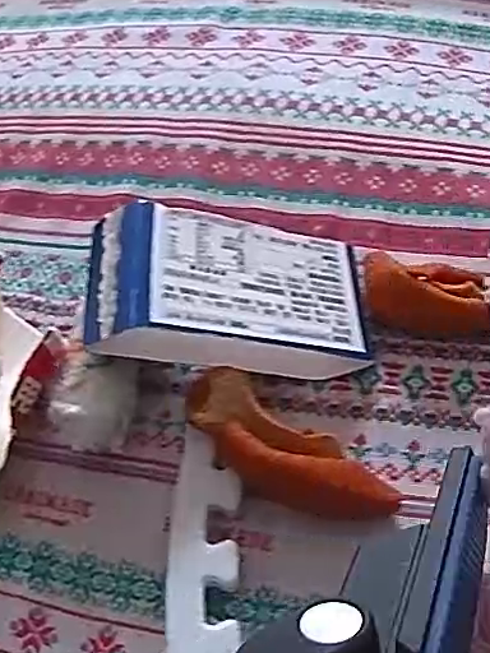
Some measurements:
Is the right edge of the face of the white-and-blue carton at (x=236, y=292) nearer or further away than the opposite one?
Further away

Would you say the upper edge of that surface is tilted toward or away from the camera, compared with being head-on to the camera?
Away

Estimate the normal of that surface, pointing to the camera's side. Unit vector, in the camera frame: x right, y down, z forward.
[0.30, -0.57, -0.76]

